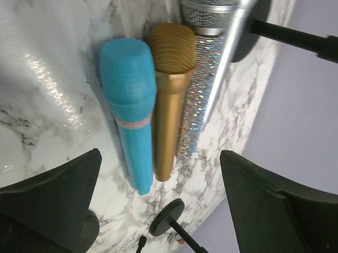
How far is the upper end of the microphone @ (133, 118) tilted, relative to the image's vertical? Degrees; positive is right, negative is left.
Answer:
-7
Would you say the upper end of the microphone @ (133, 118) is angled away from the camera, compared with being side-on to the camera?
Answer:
nope
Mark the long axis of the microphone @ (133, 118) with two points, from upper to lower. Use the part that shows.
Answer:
(123, 38) and (143, 194)
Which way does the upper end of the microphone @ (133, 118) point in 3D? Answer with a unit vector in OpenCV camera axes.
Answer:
[0.04, -0.66, -0.75]
